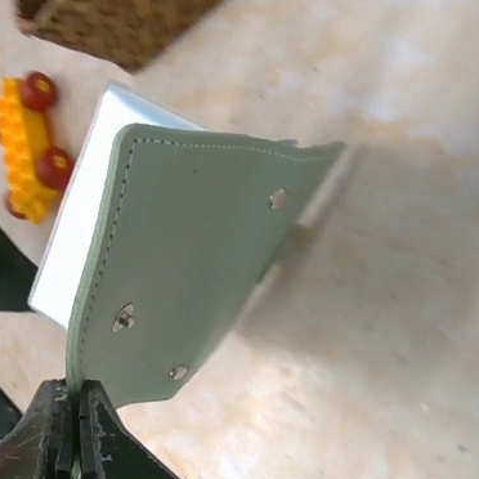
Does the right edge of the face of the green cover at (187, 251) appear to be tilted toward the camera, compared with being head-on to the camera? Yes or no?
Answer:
No
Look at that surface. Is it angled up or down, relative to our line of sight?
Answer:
Down
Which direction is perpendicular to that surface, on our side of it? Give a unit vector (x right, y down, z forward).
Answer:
x=0.82, y=0.45, z=-0.36
